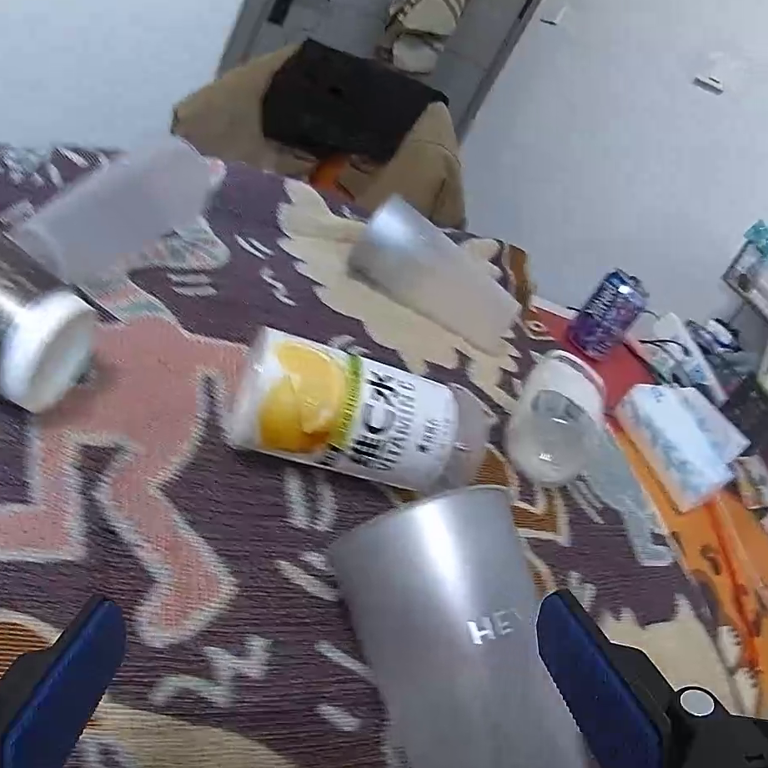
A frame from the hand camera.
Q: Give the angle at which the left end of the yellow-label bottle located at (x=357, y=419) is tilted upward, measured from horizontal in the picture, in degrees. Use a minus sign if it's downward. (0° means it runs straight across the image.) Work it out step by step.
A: Ends: left (x=236, y=382); right (x=477, y=458)
Result: 17
